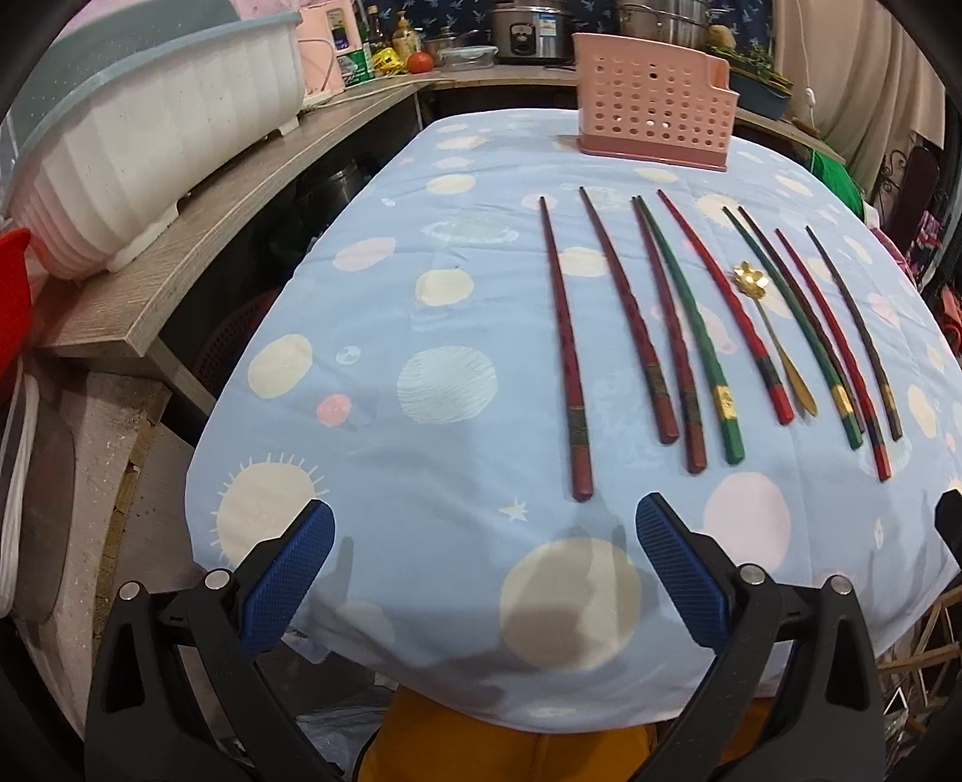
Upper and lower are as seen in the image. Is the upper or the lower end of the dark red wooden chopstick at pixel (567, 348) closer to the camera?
lower
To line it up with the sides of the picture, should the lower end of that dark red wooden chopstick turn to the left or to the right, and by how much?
turn it left by 8 degrees
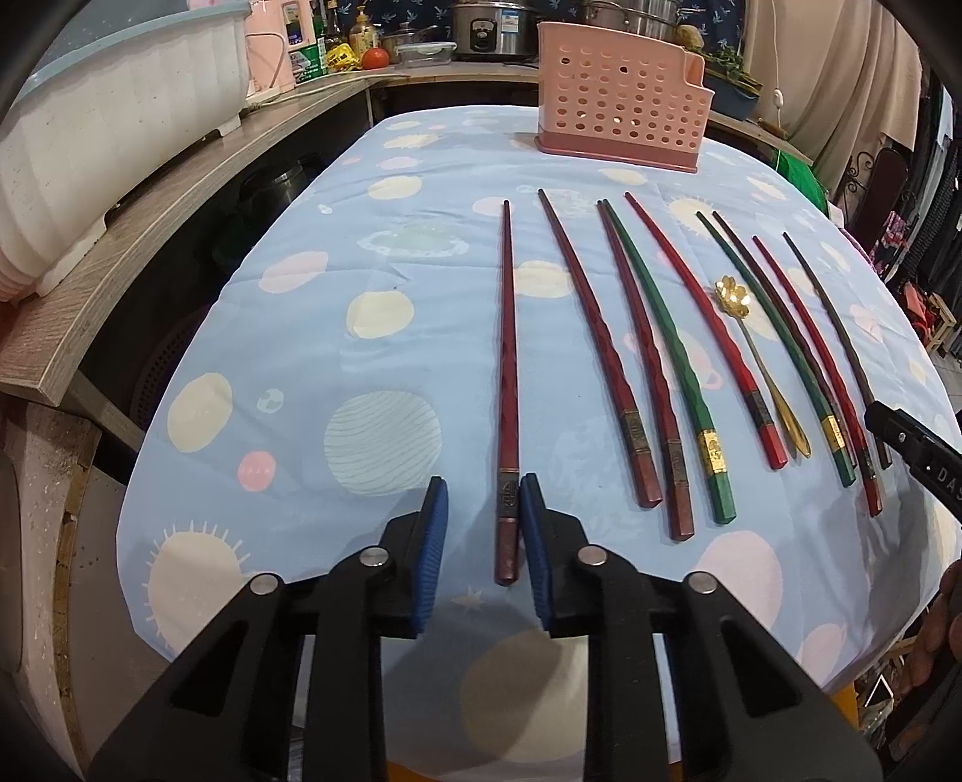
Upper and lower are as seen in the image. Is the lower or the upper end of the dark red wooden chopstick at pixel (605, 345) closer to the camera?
lower
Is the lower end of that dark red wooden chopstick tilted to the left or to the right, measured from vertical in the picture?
right
